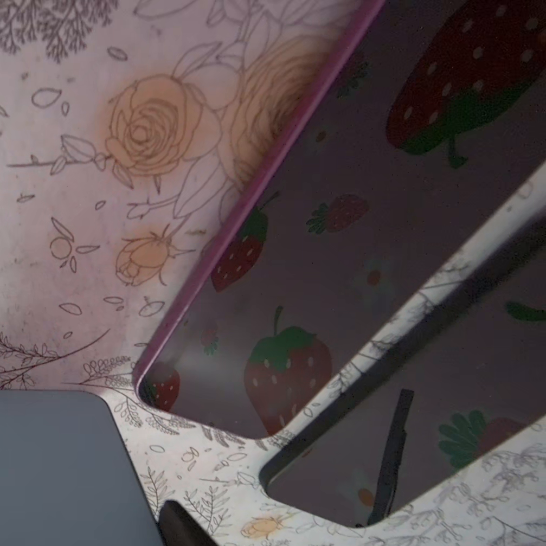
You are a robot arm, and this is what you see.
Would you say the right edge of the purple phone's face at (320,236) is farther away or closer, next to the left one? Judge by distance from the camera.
farther away
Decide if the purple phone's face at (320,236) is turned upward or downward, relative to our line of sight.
down
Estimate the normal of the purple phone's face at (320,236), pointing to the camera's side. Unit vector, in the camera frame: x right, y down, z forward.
x=0.49, y=0.43, z=-0.75
